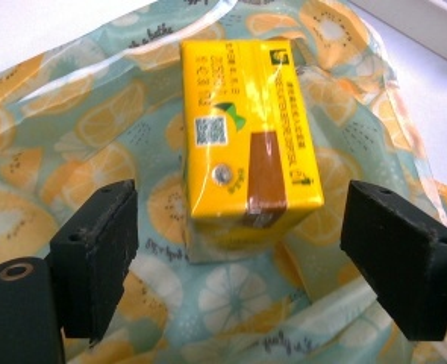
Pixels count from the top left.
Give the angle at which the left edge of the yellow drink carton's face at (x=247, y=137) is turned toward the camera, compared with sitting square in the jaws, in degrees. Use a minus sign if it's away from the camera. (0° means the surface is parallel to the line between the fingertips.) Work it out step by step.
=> Normal (right, down, forward): x=0.11, y=-0.32, z=-0.94
Line between the fingertips: x=1.00, y=0.00, z=0.03
Result: 5
